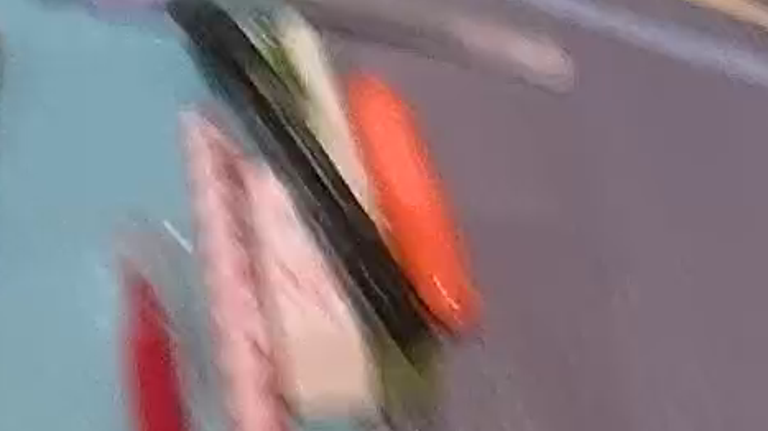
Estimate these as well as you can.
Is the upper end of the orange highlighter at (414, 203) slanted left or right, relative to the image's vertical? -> Left
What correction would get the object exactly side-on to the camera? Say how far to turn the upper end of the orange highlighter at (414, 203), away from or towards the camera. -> Turn it 43° towards the camera
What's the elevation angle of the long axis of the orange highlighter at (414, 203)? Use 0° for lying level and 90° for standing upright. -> 2°
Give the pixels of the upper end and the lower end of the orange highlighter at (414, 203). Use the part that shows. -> (364, 72) and (461, 335)
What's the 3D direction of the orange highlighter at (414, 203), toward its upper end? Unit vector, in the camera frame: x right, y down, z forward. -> x=-0.23, y=-0.71, z=0.67
